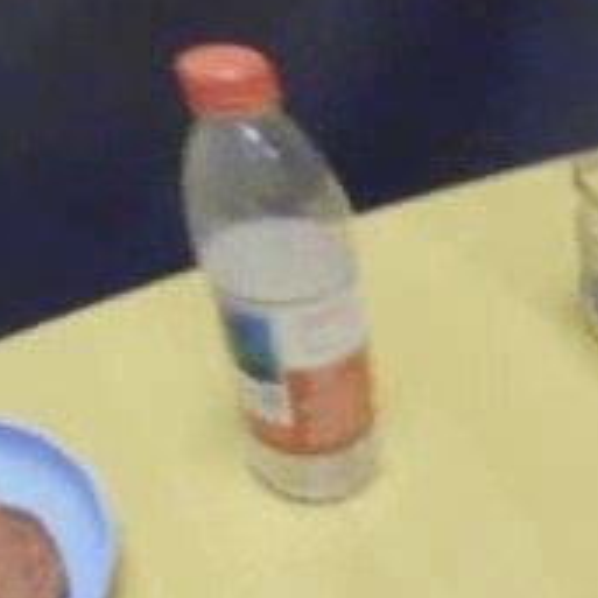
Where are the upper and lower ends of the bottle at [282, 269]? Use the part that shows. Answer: [212, 45] and [323, 501]
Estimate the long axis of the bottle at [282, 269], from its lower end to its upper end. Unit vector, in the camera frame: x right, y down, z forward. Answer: x=-0.11, y=-0.87, z=-0.47
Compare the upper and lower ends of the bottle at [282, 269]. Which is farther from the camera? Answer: The lower end.
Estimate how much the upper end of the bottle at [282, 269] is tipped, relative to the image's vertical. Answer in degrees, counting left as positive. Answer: 14
